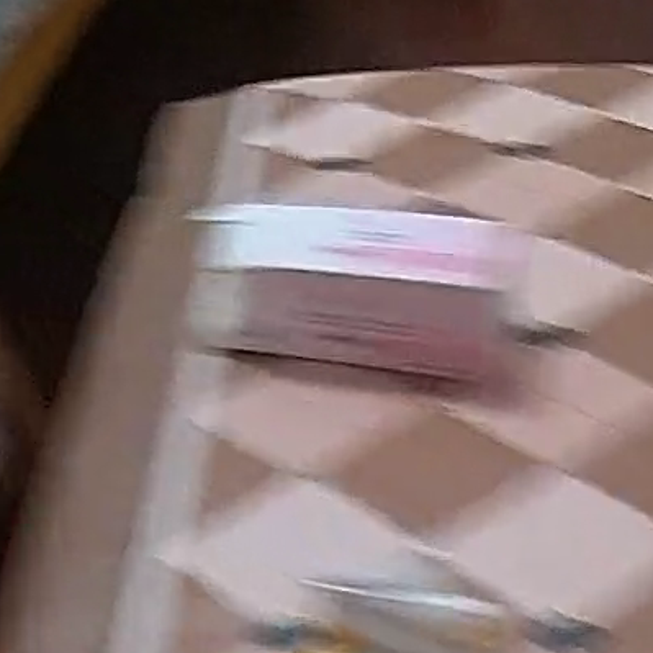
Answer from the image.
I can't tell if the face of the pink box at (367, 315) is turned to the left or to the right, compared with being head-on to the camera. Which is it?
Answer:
to the left
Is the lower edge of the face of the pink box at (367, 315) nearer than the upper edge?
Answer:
no
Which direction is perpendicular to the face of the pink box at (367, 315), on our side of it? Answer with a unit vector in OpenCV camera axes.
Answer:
(-0.31, 0.66, -0.69)
